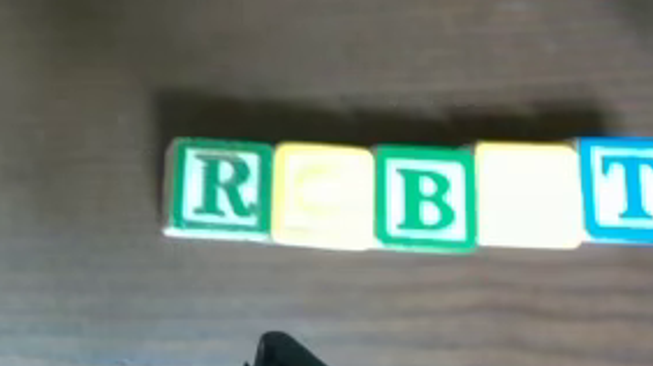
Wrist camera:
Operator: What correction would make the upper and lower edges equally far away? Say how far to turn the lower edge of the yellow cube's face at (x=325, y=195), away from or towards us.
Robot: Turn it 4 degrees away from us.
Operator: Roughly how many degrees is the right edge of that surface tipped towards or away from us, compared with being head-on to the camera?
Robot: 17 degrees away.
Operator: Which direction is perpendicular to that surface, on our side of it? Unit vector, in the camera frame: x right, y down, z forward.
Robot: x=0.30, y=-0.08, z=-0.95
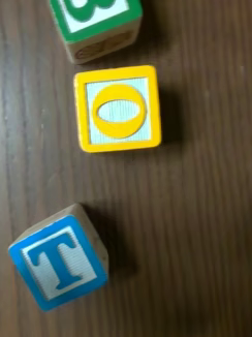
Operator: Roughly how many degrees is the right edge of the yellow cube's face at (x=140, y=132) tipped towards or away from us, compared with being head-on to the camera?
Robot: 6 degrees away.
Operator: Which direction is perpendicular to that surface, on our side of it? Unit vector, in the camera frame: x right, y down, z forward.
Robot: x=0.07, y=0.06, z=-1.00
